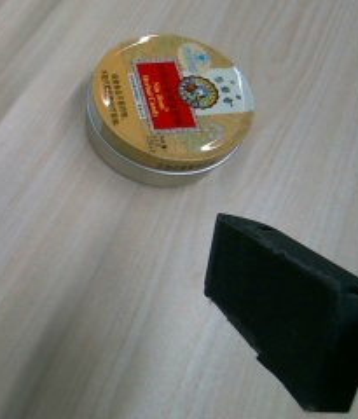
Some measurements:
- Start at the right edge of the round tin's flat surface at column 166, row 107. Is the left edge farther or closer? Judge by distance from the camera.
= Closer.
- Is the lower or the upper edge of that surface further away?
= The upper edge.
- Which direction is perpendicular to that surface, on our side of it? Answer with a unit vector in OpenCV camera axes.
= [0.35, -0.40, -0.85]
